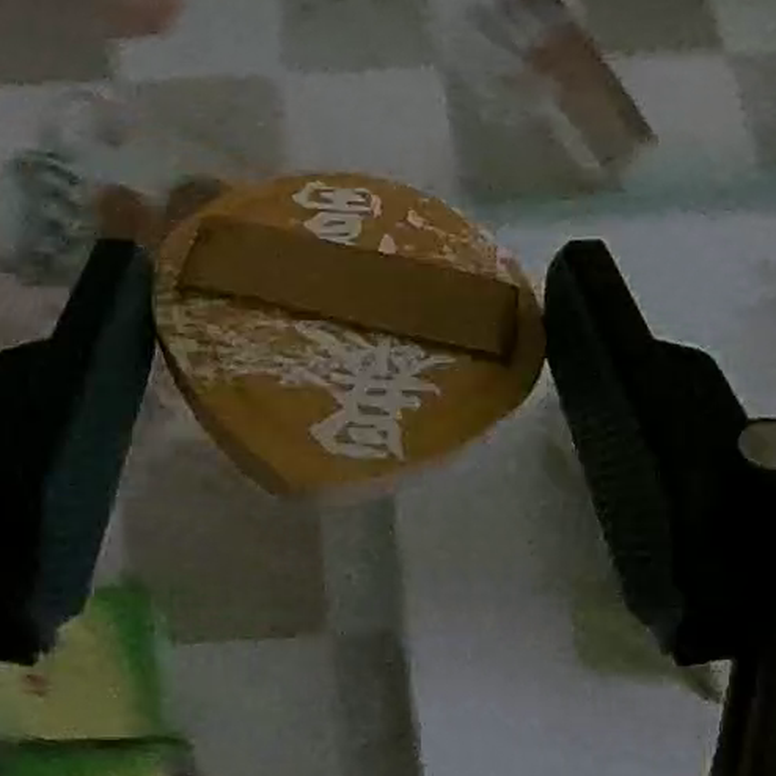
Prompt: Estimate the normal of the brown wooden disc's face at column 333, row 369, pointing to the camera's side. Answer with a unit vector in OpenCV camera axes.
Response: (0.07, -0.40, -0.91)

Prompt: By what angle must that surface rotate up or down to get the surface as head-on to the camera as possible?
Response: Turn it down by 25°.

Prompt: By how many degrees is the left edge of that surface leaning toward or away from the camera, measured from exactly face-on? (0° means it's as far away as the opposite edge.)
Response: Toward by 2°.

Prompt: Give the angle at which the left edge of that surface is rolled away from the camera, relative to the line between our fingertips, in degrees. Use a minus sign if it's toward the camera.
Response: -1

